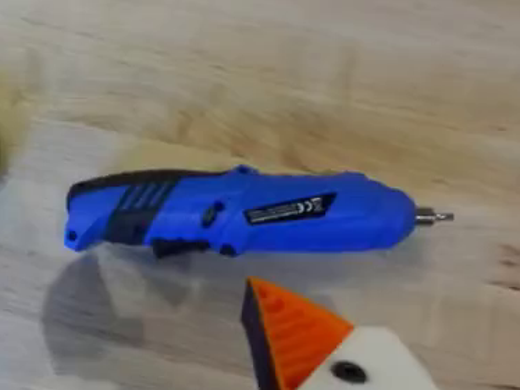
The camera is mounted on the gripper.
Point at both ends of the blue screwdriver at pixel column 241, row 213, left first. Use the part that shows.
column 66, row 210 and column 453, row 216
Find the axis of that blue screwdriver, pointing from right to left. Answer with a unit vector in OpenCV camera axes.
[-0.99, -0.02, -0.12]
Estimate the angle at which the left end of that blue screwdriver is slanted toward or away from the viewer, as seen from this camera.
toward by 6°
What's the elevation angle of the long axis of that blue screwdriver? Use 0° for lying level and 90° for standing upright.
3°
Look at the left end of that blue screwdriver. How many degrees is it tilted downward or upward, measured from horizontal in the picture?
up by 1°
